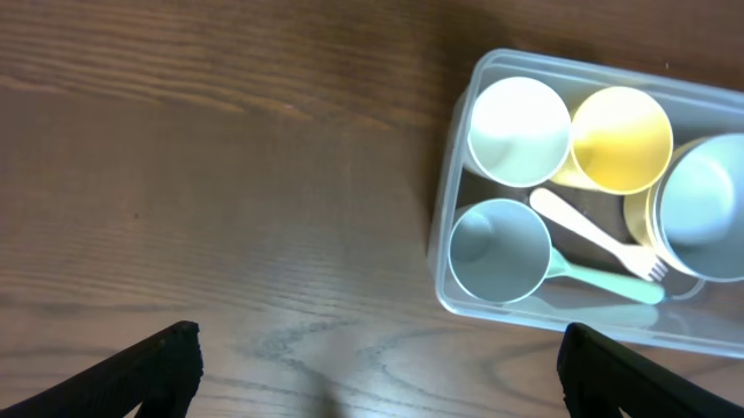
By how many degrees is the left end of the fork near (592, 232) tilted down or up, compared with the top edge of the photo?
Up by 32 deg.
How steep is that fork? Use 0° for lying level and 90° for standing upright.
0 deg.
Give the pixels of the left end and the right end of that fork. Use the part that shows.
(531, 193) and (663, 277)
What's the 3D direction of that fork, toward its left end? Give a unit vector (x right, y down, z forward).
x=-0.86, y=-0.51, z=-0.07
